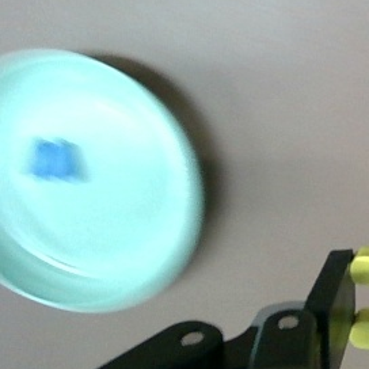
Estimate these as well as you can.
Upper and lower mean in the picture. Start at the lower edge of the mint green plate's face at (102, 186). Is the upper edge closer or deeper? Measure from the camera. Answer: Closer.
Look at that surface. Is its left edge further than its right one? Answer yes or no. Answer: Yes.
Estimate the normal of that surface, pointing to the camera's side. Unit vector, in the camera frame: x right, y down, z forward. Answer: (-0.49, 0.28, -0.83)
